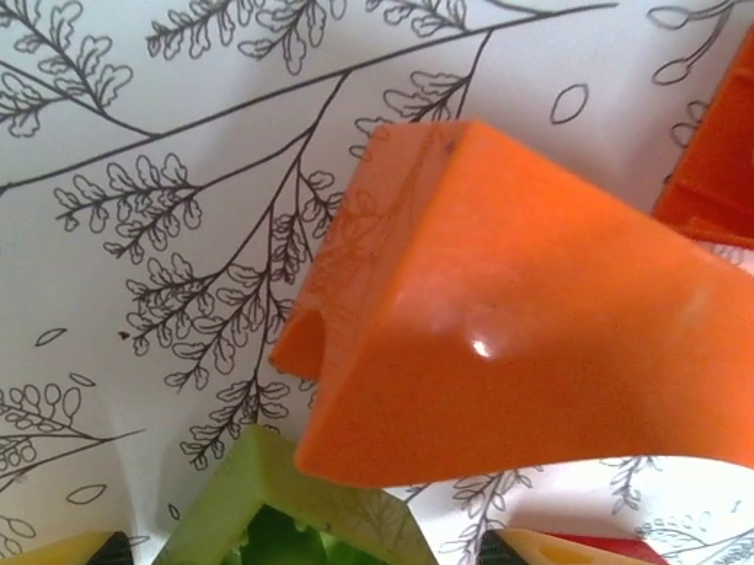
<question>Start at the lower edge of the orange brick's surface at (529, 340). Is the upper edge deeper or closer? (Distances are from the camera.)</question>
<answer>closer</answer>
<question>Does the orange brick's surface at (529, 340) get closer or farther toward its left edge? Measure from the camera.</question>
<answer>closer</answer>
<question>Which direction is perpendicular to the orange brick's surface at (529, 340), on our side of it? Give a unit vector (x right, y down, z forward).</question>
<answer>(0.27, 0.23, -0.94)</answer>
